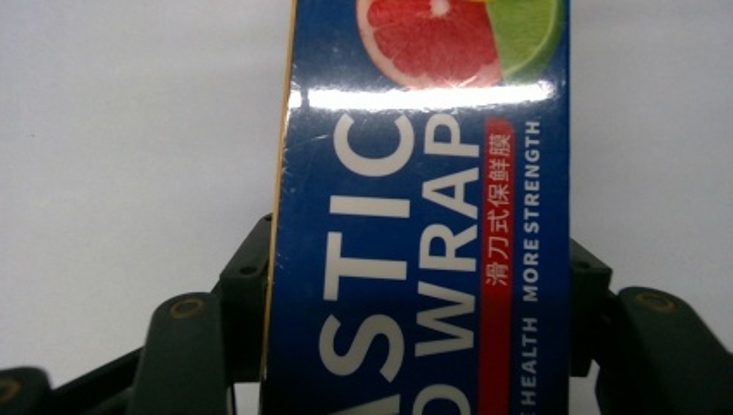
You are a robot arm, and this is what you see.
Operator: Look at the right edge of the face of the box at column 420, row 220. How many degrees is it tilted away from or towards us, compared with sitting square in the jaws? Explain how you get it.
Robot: Normal (right, down, forward): [-0.04, -0.09, -1.00]
Line between the fingertips: [1.00, 0.01, 0.01]
Result: 3 degrees towards
